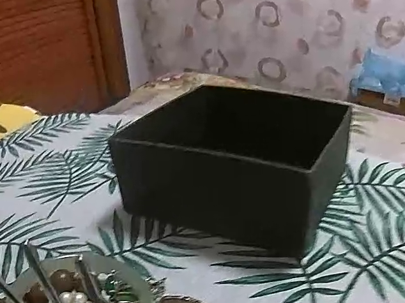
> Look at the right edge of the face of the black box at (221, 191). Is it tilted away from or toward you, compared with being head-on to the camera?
toward me
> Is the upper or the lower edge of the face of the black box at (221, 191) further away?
the lower edge
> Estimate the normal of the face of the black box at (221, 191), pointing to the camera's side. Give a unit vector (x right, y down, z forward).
(-0.47, 0.41, -0.78)
